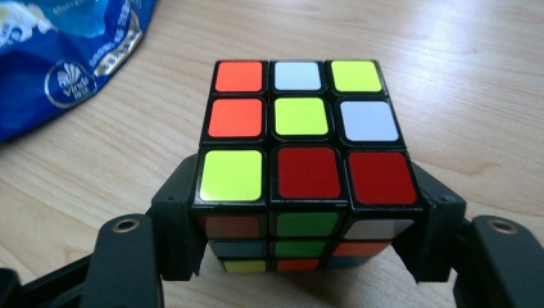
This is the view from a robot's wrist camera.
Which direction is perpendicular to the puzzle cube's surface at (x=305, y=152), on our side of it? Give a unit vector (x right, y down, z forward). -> (0.02, -0.53, -0.85)
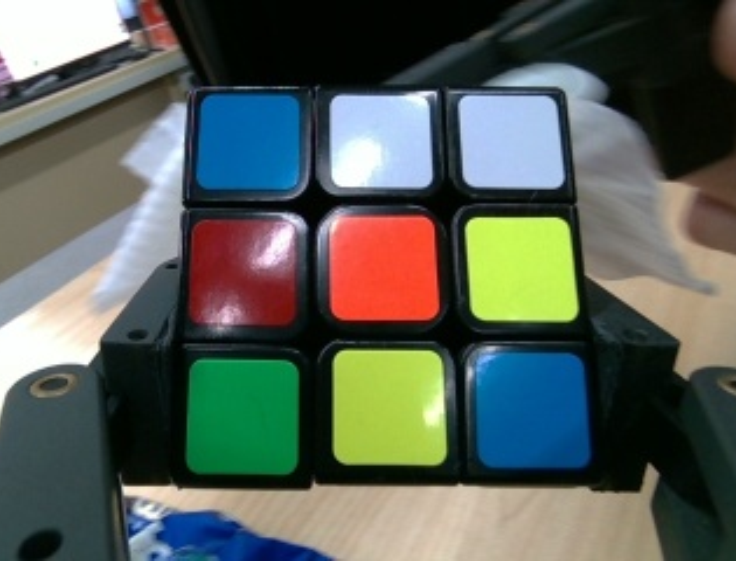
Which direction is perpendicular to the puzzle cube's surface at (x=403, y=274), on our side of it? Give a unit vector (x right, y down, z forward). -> (0.08, -0.18, -0.98)
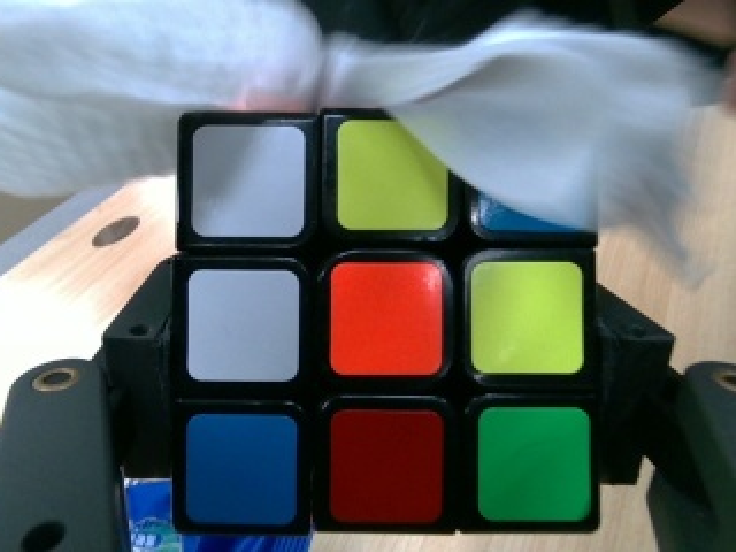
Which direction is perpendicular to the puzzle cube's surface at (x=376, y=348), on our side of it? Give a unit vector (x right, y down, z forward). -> (0.07, -0.05, -1.00)
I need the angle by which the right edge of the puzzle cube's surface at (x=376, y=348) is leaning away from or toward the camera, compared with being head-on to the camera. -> 5 degrees away
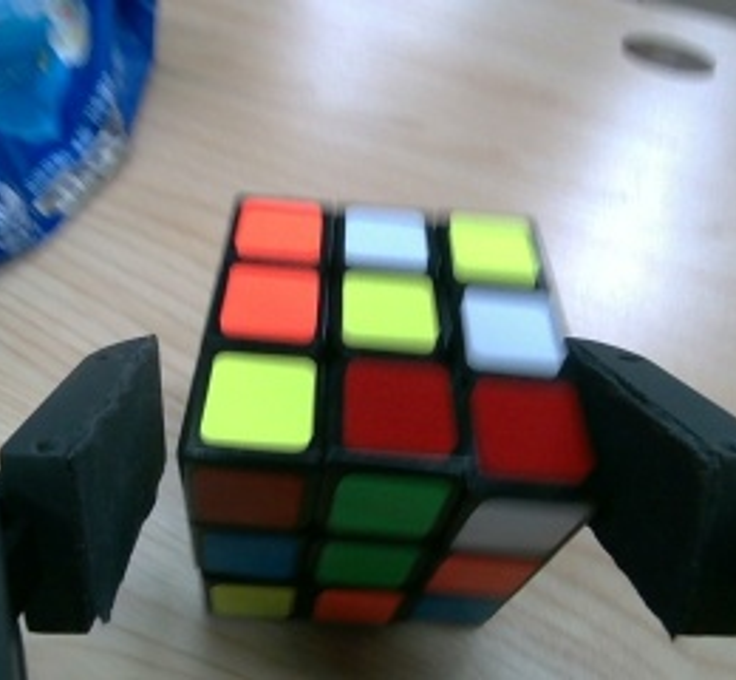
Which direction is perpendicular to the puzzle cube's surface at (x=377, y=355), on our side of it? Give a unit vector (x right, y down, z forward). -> (0.18, -0.64, -0.74)
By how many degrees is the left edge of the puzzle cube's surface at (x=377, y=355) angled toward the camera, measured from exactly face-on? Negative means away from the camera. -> 14
